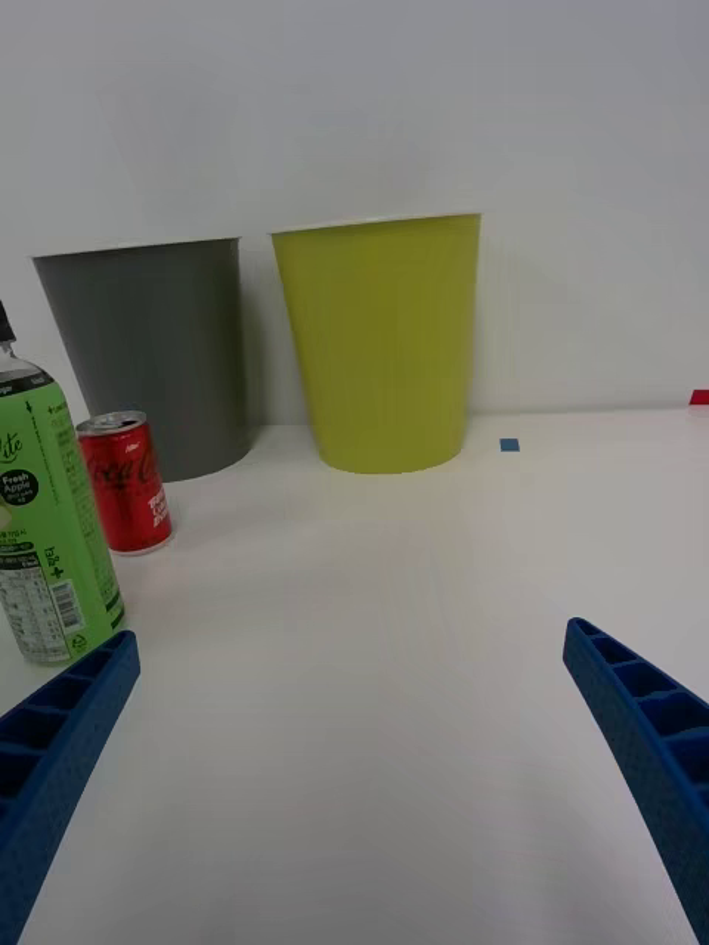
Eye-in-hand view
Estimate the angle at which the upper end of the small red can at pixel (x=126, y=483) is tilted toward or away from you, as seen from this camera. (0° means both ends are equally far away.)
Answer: 21° toward me
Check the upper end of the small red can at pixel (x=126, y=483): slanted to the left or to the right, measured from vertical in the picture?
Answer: to the left
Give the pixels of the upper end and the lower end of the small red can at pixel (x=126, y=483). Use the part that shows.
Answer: (x=110, y=413) and (x=142, y=552)
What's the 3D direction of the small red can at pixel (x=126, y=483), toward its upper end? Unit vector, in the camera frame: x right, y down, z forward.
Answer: x=-0.06, y=-0.92, z=-0.39
